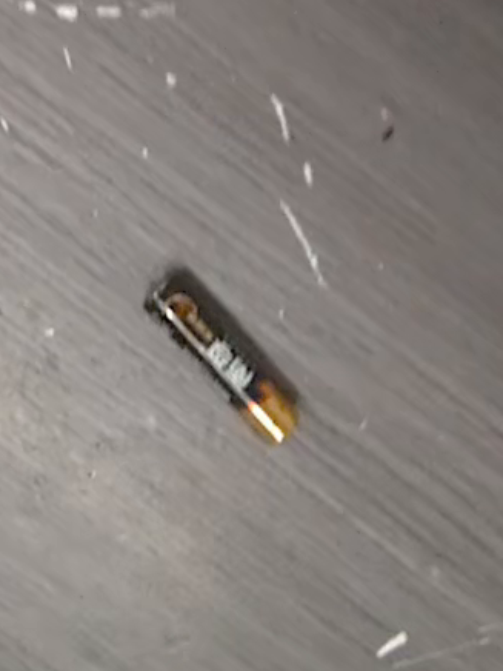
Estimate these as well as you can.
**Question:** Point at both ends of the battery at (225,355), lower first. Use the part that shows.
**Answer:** (292,434) and (160,277)

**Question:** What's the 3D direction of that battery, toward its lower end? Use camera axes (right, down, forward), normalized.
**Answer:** x=0.65, y=0.73, z=0.21

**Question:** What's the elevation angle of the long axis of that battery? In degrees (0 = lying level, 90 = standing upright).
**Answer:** 2 degrees

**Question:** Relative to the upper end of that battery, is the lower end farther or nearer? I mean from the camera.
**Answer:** farther

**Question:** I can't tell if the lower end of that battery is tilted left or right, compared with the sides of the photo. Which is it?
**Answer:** right

